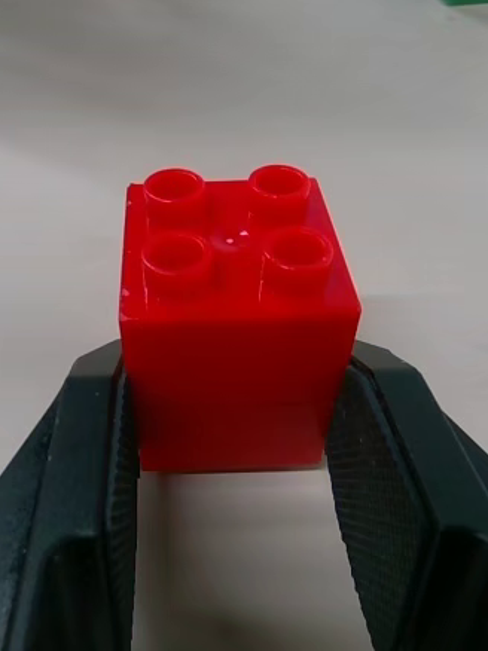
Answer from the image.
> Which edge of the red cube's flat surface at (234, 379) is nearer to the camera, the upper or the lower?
the upper edge
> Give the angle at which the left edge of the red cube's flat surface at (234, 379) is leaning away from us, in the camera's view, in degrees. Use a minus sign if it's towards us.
-8
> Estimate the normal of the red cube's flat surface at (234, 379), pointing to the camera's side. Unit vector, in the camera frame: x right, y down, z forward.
x=0.11, y=0.68, z=-0.73
